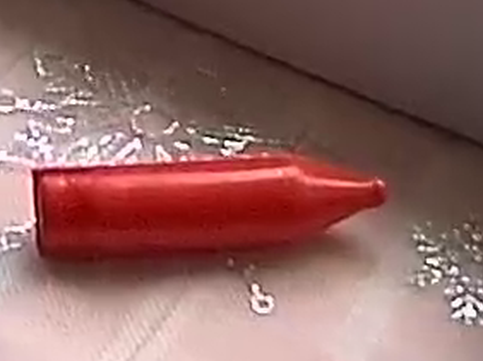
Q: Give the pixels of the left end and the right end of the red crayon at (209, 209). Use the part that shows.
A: (30, 220) and (388, 192)
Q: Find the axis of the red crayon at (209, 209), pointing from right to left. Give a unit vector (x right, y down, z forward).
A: (-0.98, 0.08, -0.20)
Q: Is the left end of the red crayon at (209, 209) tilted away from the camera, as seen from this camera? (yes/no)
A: no
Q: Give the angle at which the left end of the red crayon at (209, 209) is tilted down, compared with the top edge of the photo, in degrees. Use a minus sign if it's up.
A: 5
